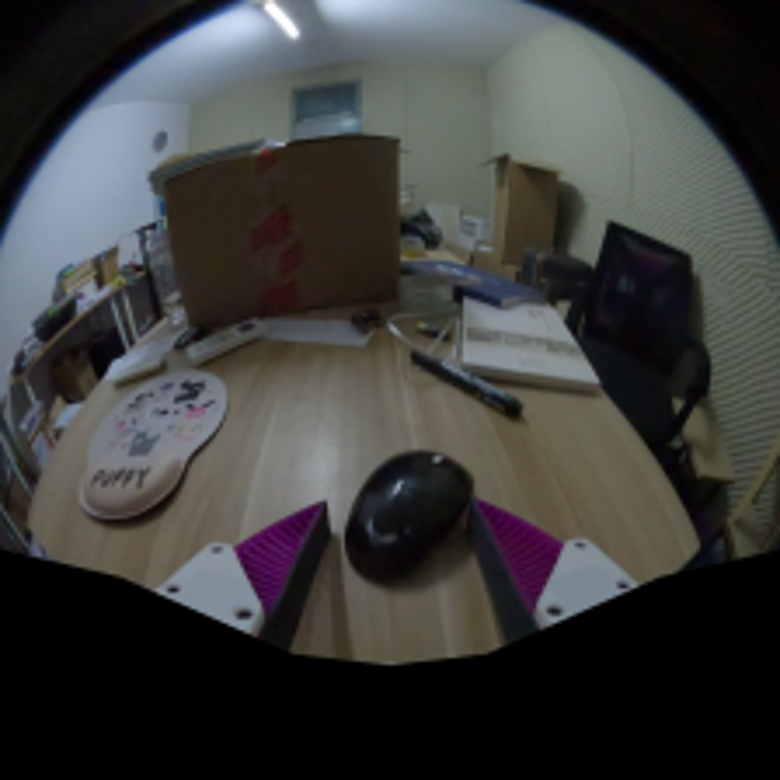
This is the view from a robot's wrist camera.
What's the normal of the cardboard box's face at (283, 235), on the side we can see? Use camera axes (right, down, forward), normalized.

[0.21, 0.57, -0.79]

